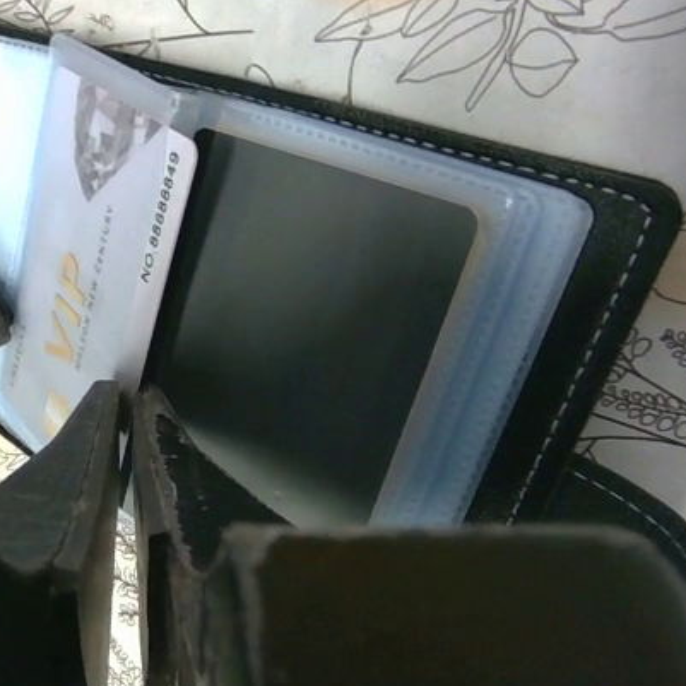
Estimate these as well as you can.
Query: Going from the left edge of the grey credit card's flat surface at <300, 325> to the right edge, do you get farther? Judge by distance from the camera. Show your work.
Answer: Normal (right, down, forward): x=-0.44, y=0.17, z=-0.88
Result: no
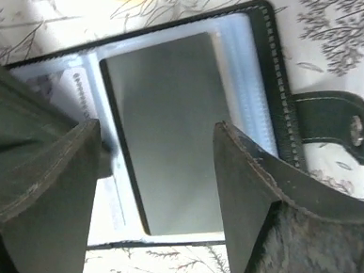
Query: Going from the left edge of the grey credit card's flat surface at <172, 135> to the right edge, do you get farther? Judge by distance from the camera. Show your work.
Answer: Normal (right, down, forward): x=-0.26, y=0.26, z=-0.93
Result: no
